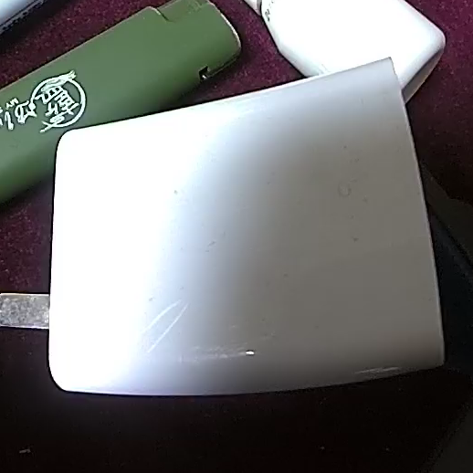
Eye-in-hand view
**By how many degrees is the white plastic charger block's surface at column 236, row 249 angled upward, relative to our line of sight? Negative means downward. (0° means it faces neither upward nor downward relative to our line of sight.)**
9

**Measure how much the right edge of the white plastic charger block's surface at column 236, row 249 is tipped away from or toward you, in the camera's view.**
3 deg toward

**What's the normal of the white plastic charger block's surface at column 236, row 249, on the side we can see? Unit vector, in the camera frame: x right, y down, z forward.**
[-0.06, -0.18, -0.98]

